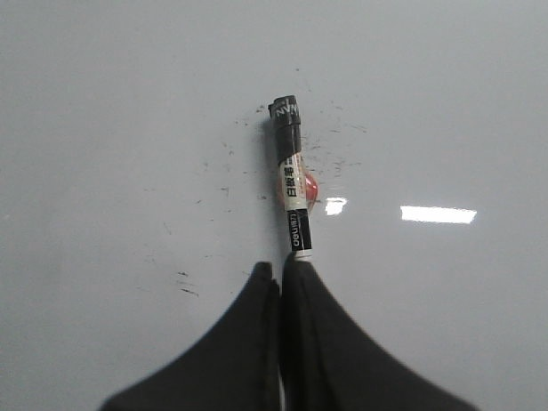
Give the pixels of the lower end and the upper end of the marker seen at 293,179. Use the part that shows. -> 302,261 and 283,96
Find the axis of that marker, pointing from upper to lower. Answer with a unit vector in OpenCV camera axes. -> (0.11, 0.99, -0.03)
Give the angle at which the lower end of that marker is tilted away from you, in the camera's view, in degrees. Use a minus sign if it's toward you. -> -5
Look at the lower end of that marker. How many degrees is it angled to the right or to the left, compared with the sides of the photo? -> To the right by 6 degrees.
